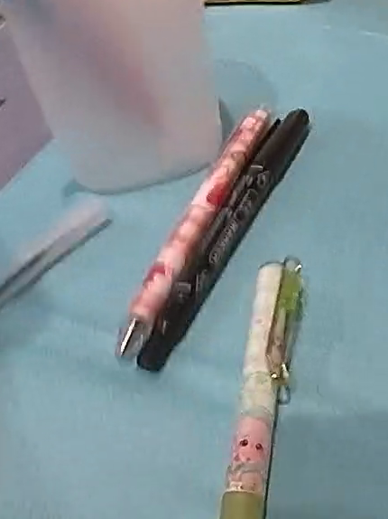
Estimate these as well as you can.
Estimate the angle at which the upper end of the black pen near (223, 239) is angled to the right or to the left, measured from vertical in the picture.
31° right
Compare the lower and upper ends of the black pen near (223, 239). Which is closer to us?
Lower
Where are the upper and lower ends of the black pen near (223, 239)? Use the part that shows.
(305, 111) and (147, 371)
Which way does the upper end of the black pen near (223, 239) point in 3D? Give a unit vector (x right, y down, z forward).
(0.42, -0.71, 0.56)
